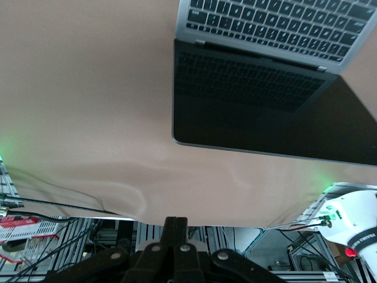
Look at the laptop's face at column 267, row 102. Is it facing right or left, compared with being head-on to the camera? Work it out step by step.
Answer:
Normal (right, down, forward): (0.22, -0.65, -0.73)
Result: right
